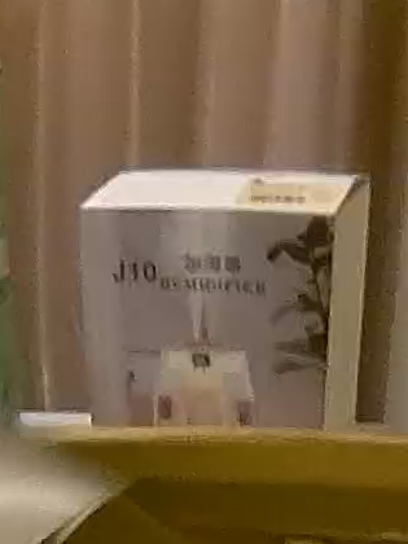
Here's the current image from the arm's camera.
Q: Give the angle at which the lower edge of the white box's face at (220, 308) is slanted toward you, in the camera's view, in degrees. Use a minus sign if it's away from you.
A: -16
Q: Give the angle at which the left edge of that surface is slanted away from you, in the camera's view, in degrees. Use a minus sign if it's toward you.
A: 16
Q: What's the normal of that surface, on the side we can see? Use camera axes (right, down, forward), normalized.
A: x=-0.28, y=0.23, z=-0.93
